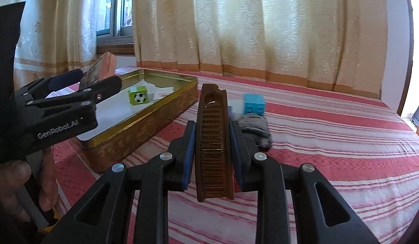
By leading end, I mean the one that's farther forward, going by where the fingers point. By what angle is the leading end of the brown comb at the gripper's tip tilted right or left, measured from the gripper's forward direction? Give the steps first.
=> Ends: upper 214,83; lower 213,202
Axis, lower to upper (right, down, forward): [0.02, -0.85, 0.52]
Fingers: [0.01, -0.47, 0.88]
Result: 1° right
